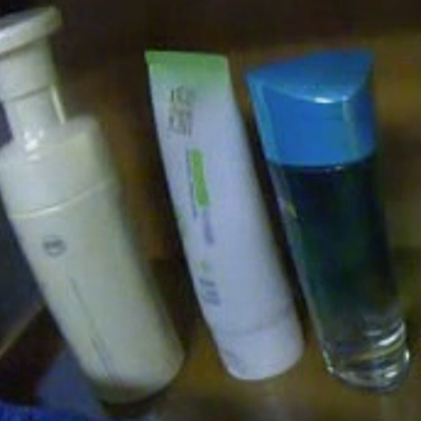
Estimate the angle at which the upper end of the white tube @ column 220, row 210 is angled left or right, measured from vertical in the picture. 16° left
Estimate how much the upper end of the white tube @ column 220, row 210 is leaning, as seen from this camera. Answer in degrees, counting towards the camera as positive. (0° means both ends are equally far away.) 23
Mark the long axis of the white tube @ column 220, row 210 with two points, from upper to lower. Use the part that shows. column 179, row 43 and column 276, row 377
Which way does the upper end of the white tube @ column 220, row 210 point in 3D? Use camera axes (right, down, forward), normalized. x=-0.27, y=-0.89, z=-0.37
